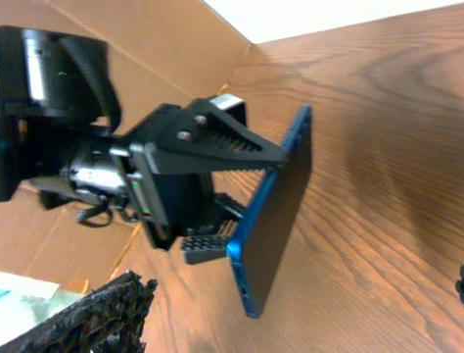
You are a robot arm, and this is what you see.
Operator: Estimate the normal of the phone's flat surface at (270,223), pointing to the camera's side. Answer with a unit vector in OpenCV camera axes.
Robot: [0.89, 0.11, -0.44]
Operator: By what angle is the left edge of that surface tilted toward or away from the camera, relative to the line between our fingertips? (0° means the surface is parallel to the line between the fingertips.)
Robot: Toward by 73 deg.
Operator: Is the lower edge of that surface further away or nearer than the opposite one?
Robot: Further away.
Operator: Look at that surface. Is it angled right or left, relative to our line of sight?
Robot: Right.
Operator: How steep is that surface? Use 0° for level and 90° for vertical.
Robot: 56 deg.
